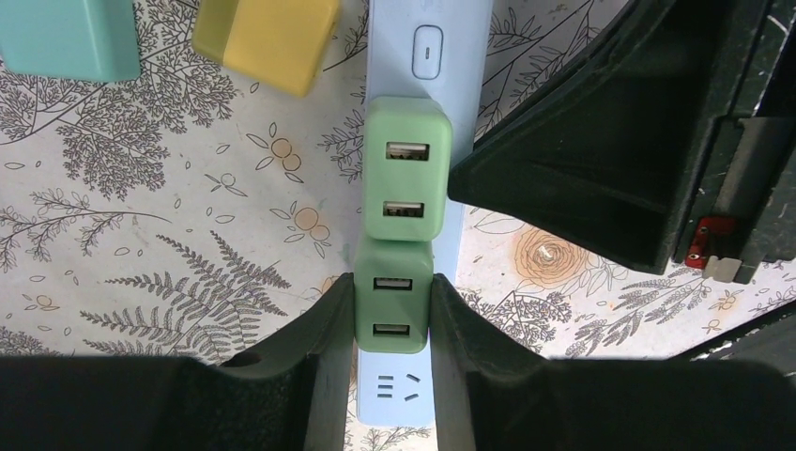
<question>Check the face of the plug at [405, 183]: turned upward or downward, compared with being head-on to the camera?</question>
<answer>Down.</answer>
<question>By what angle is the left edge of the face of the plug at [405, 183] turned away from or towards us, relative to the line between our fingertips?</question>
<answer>0 degrees.</answer>
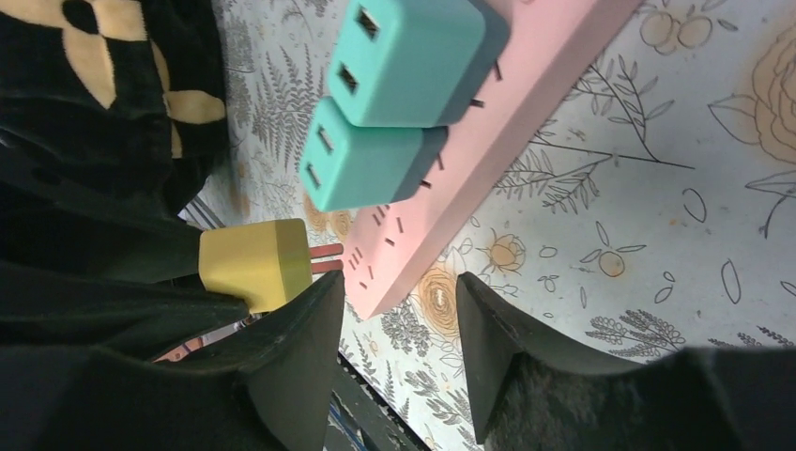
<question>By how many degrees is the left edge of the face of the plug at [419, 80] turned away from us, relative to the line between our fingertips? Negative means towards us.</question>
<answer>-27</answer>
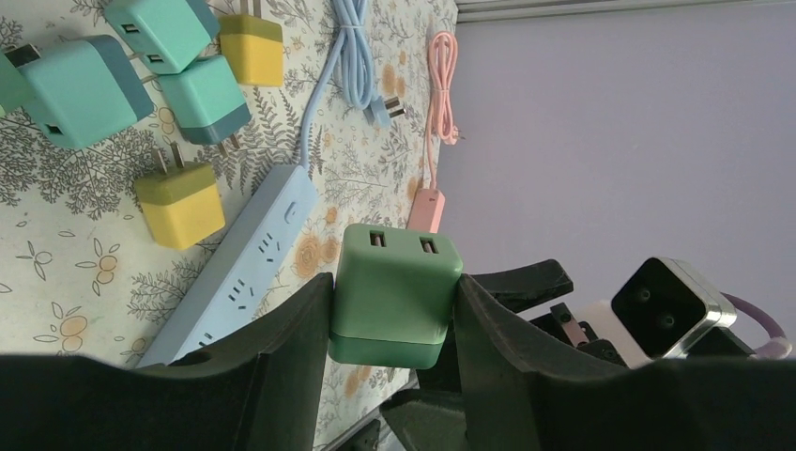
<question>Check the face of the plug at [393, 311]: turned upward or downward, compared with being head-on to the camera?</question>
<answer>Down.</answer>
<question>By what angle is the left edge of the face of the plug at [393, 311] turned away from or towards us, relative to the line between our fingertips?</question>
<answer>7 degrees towards.</answer>
